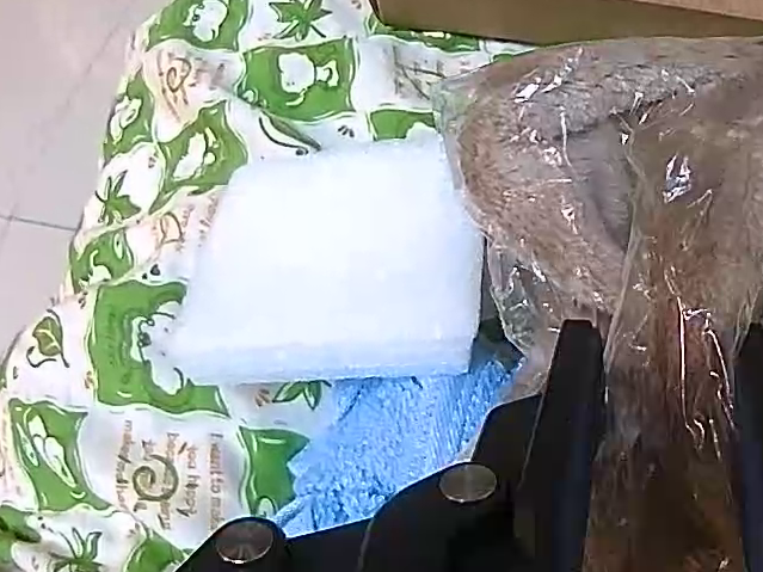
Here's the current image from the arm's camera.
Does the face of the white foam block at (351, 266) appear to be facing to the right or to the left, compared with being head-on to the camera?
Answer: Left.
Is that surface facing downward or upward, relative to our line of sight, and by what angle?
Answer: 41 degrees up.
